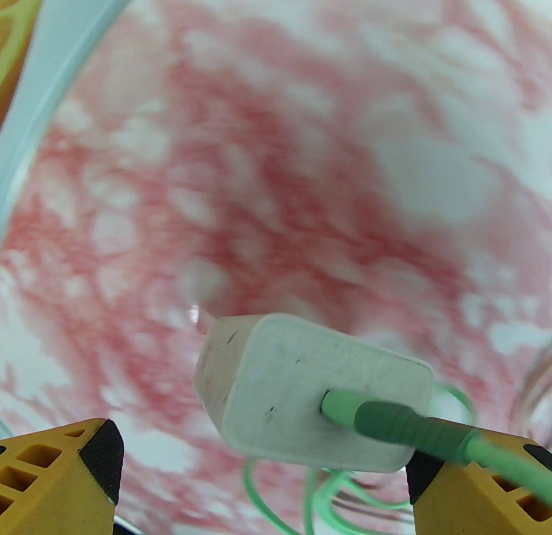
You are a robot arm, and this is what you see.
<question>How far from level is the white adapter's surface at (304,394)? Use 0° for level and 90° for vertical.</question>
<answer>28 degrees.</answer>
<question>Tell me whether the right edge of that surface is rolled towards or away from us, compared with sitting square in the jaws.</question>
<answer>Away from us.</answer>
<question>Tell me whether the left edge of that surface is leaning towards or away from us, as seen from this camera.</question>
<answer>Towards us.</answer>
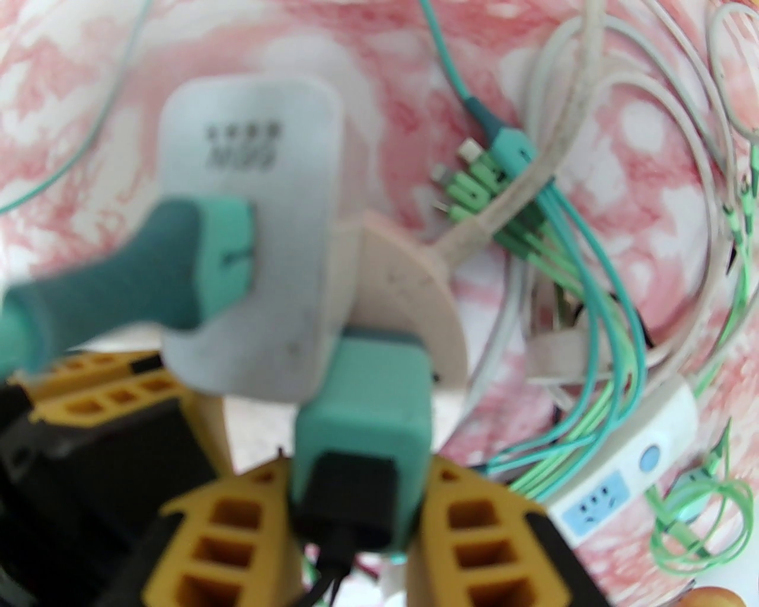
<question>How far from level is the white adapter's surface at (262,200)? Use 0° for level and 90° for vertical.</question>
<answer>3 degrees.</answer>
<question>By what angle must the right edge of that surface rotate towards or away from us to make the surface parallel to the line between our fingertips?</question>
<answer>Turn it away from us by 4 degrees.</answer>
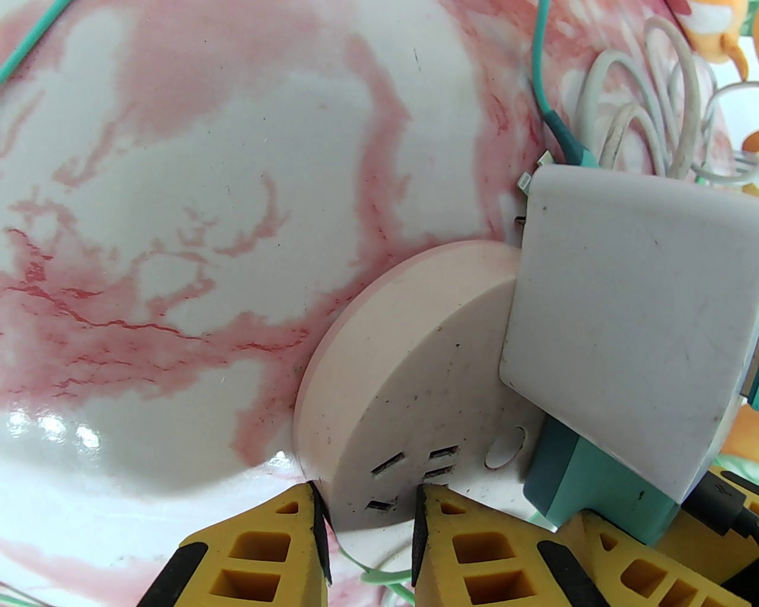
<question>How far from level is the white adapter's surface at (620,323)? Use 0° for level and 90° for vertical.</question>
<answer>89 degrees.</answer>
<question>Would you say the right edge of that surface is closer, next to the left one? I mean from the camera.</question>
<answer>Yes.</answer>
